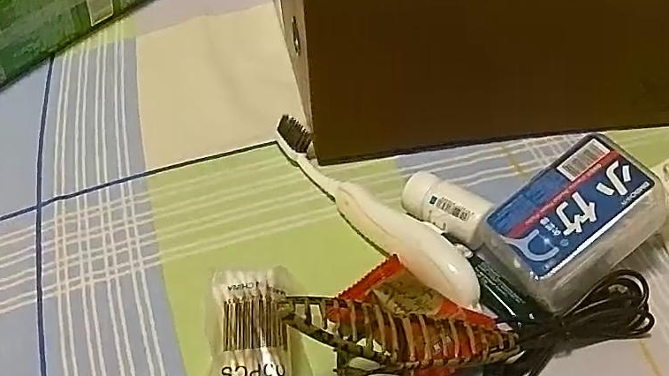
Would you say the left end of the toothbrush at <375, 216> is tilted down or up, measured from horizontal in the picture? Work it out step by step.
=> Ends: left <267, 135>; right <481, 300>
Result: Up
